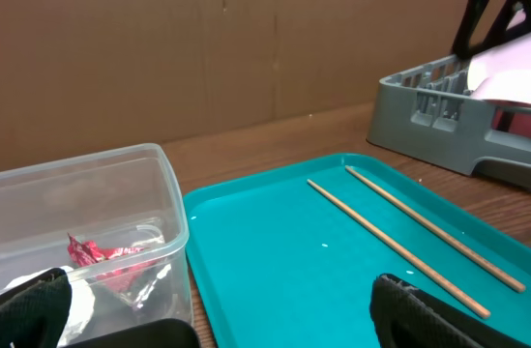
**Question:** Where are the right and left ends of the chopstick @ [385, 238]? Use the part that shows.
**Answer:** [488, 316] and [308, 180]

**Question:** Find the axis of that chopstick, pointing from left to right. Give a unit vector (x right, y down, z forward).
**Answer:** x=0.49, y=0.44, z=-0.75

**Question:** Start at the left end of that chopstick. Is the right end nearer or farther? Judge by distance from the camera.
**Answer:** Nearer.

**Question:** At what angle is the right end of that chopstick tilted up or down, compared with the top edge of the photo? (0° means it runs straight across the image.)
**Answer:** Down by 37 deg.

